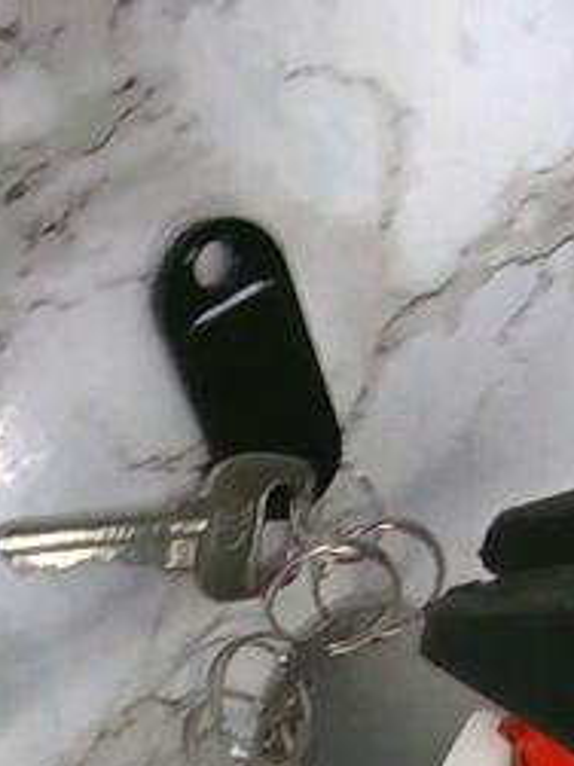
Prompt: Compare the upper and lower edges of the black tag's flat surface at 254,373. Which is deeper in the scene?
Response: lower

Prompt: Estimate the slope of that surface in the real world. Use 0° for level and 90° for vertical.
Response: 3 degrees

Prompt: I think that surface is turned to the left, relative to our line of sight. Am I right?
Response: no

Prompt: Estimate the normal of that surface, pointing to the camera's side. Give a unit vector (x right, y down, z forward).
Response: (0.54, 0.17, -0.82)

